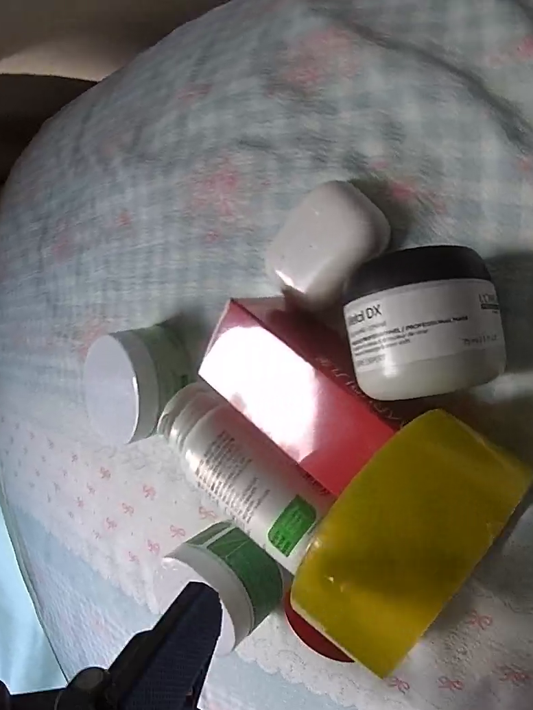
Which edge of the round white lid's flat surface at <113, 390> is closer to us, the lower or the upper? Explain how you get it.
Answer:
Normal (right, down, forward): [-0.61, 0.10, -0.79]
Result: the upper edge
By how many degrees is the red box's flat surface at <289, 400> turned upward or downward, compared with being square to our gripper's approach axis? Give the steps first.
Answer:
Normal (right, down, forward): [-0.60, 0.09, -0.79]
Fingers: [0.30, 0.01, 0.96]
Result: 5° downward
